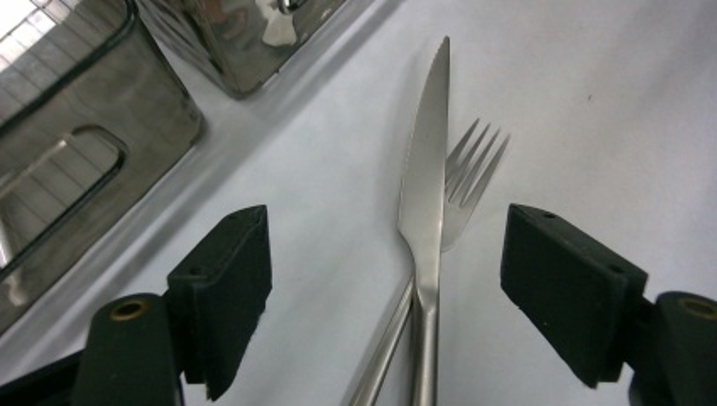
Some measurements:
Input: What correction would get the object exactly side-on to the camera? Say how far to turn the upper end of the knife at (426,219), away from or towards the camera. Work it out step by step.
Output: Ends: upper (432,38); lower (420,405)
Axis, lower to upper (right, down, forward): [0.05, -0.99, 0.11]
Result: Turn it 5° towards the camera
